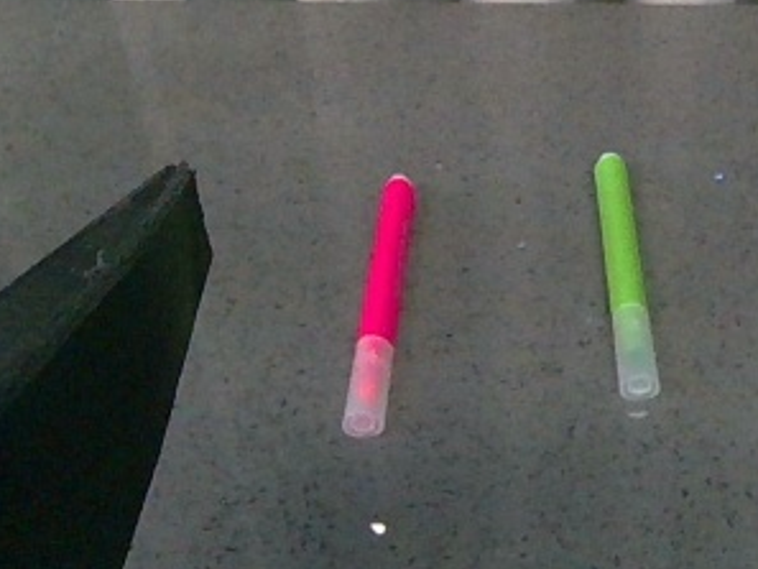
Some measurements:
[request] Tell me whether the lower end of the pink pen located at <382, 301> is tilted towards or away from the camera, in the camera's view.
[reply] Towards
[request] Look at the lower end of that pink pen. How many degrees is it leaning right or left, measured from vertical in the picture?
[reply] 9° left
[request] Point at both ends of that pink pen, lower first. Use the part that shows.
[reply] <361, 436> and <402, 175>
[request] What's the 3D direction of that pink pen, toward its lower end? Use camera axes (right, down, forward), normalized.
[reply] (-0.11, 0.74, -0.66)
